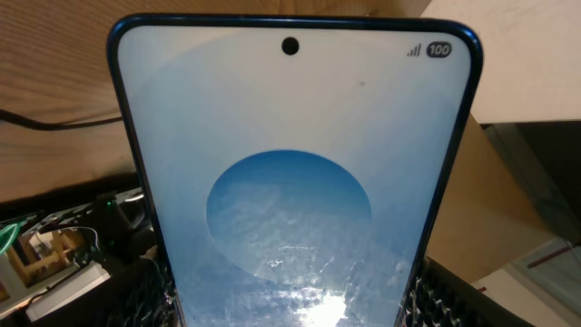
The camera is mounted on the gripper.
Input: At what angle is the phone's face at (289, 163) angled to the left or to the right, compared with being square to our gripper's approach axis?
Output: to the left by 1 degree
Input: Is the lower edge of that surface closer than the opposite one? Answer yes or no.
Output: no
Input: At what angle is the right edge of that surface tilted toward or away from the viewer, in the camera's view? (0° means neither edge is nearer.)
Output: toward the viewer by 2 degrees
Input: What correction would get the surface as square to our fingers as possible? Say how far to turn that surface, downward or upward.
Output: 0 degrees
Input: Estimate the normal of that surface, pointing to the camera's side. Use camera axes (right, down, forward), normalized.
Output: (-0.03, 0.43, -0.90)
